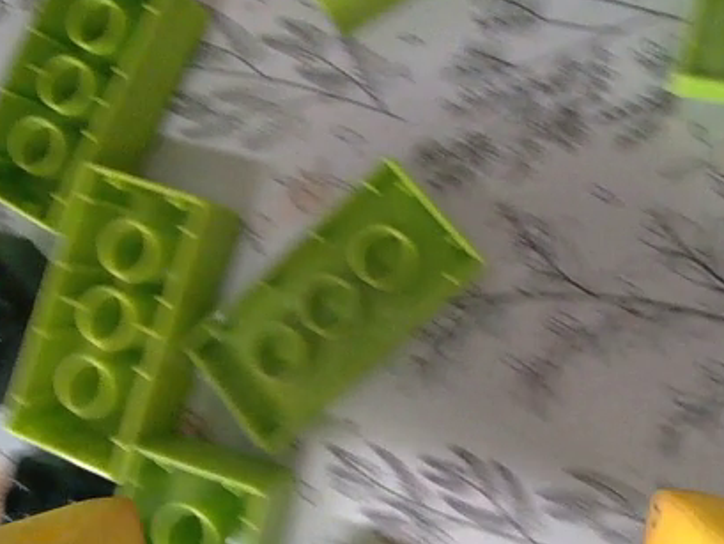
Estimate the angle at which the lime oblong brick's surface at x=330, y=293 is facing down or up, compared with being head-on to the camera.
Up by 2 degrees.
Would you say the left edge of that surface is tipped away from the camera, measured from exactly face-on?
Yes.
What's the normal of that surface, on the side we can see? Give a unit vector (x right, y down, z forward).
(-0.24, -0.06, -0.97)
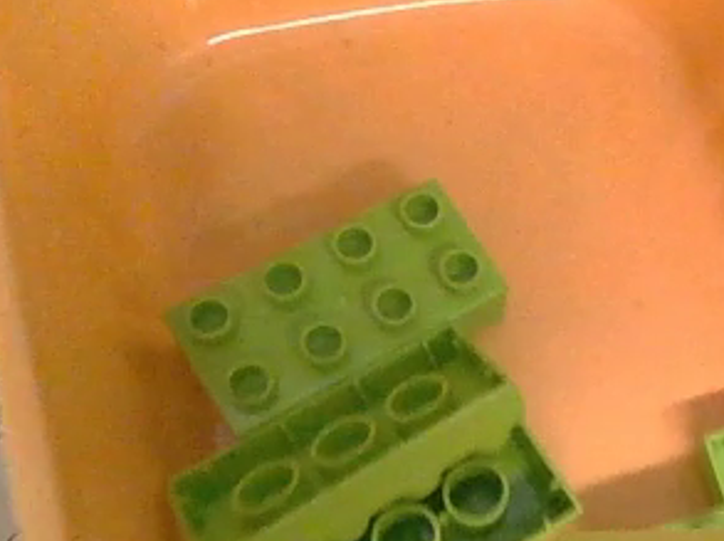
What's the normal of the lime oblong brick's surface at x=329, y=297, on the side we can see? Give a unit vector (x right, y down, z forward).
(-0.08, -0.39, -0.92)
